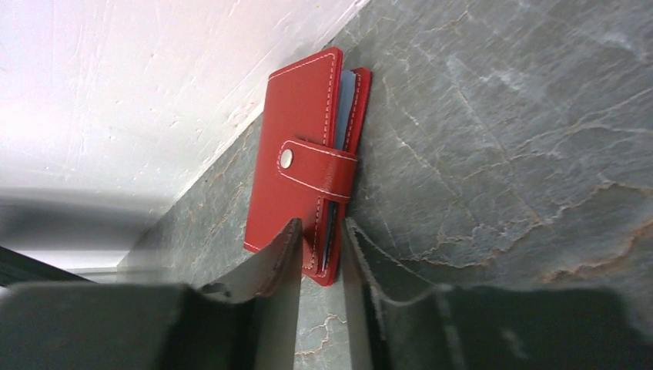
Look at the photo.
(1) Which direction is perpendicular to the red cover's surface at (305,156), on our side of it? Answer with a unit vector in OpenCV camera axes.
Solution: [-0.75, -0.09, -0.65]
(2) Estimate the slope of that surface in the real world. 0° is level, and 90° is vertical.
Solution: 3 deg
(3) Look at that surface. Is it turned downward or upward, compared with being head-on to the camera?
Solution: up
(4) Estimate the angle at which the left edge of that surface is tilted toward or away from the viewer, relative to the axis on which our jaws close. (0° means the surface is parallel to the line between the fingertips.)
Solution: away by 49 deg
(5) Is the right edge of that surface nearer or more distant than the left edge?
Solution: nearer
